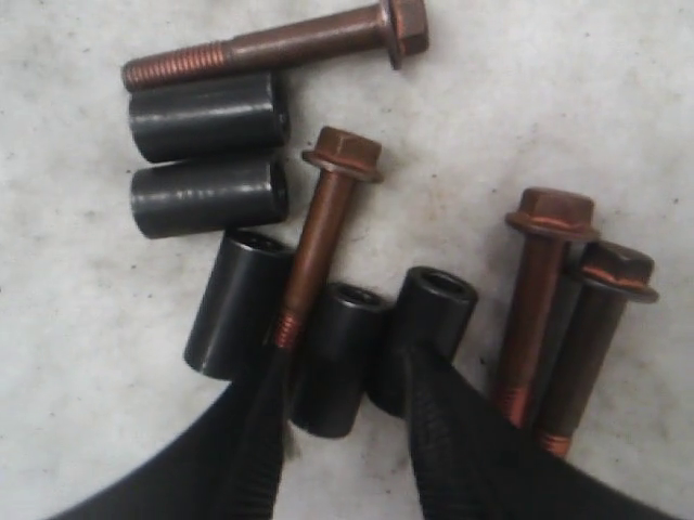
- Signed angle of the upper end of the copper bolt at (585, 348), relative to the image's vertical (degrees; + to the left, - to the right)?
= -21
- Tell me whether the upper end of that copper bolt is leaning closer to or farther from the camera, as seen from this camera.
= closer to the camera
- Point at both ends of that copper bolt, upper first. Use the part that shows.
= (624, 247) and (546, 450)
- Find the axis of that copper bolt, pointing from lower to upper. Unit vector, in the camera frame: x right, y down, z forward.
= (0.21, -0.92, -0.32)
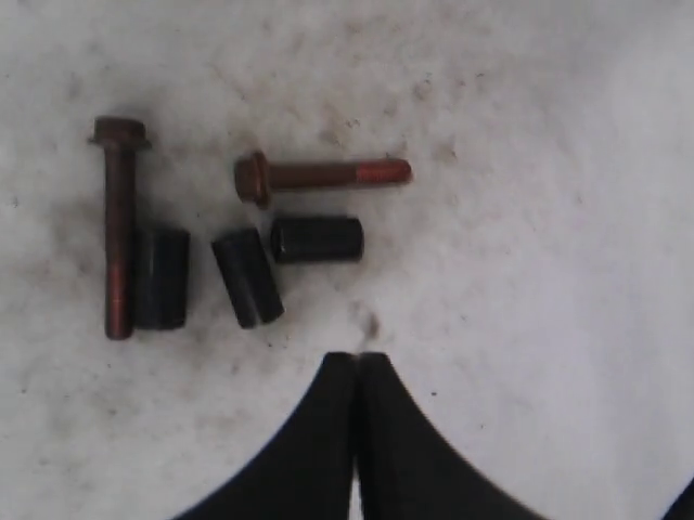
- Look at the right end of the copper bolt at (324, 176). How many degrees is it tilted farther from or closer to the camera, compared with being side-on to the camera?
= farther from the camera by 26°
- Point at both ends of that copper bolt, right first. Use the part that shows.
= (411, 171) and (235, 181)
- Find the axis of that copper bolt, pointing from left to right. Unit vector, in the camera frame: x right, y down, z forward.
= (0.89, -0.12, 0.45)
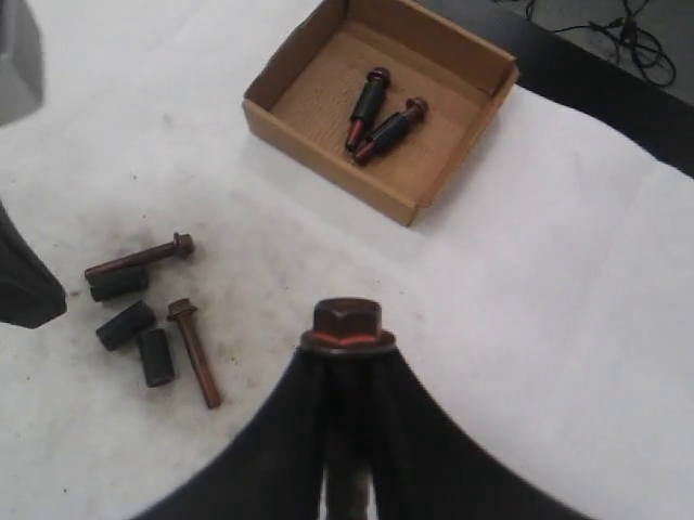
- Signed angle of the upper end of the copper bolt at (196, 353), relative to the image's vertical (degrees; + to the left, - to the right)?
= 19
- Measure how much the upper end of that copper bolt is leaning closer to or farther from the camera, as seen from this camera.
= farther from the camera by 7°
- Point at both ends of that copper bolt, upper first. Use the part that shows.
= (178, 300) and (215, 408)
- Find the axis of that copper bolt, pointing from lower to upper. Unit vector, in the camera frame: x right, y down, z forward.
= (-0.39, -0.90, 0.18)
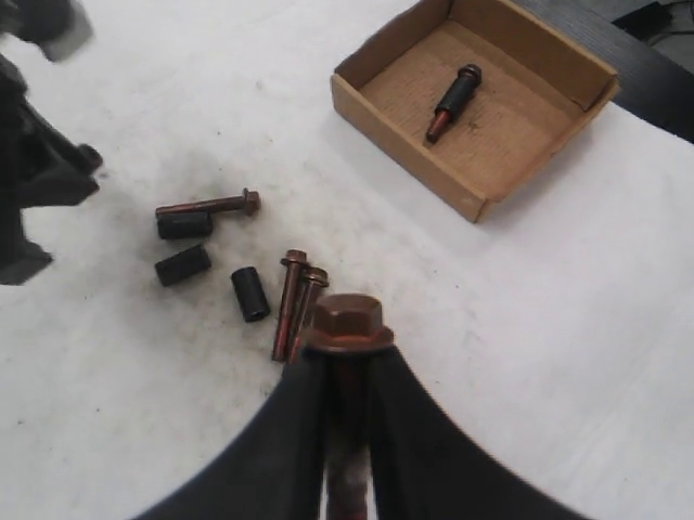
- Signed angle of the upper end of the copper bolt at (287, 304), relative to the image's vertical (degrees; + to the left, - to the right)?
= -10
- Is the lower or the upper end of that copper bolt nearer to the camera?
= the lower end
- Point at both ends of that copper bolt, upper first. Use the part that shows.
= (297, 250) and (277, 361)
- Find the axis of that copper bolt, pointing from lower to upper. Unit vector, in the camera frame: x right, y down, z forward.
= (0.14, -0.96, 0.25)
